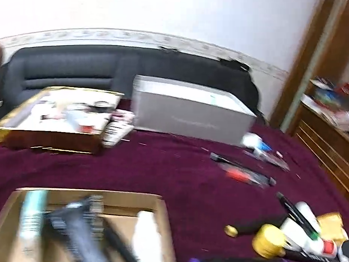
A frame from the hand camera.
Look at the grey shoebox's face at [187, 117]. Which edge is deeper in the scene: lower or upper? Lower.
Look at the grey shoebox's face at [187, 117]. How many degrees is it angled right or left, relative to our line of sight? Right by 9 degrees.
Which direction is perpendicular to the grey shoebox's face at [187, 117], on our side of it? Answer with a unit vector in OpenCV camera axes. (0.10, 0.43, -0.90)
